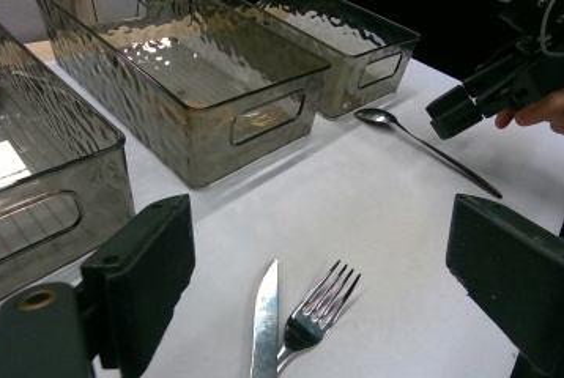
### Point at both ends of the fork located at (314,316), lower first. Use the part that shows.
(275,369) and (350,267)

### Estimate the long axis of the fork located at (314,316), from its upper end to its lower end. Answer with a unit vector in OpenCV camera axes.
(-0.59, 0.47, -0.66)

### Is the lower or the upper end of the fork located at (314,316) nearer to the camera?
lower

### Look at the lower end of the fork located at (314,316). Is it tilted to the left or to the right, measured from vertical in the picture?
left

